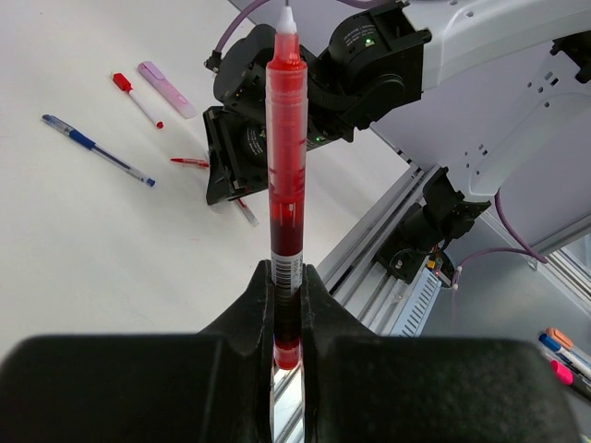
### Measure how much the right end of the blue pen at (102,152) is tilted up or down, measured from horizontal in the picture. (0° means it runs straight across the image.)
down by 33°

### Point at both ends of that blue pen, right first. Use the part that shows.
(153,185) and (43,115)

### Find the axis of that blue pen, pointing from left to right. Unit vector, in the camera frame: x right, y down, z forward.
x=0.82, y=0.55, z=0.14

